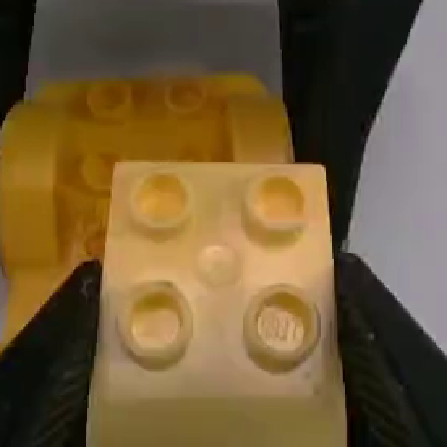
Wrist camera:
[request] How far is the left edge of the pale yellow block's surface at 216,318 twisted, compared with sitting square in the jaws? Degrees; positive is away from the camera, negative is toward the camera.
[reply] -1
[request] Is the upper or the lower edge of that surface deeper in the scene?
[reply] upper
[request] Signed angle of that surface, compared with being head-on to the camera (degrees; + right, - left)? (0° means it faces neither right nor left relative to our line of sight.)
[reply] 0
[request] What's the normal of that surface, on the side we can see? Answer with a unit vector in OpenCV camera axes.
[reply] x=0.02, y=-0.32, z=-0.95
